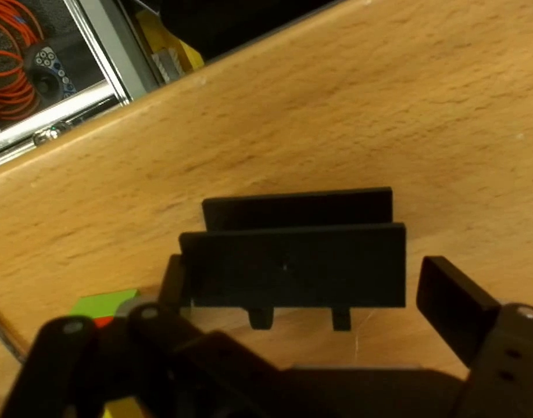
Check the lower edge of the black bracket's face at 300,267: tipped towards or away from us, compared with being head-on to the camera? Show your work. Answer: Normal (right, down, forward): x=-0.08, y=0.35, z=-0.93
Result: away
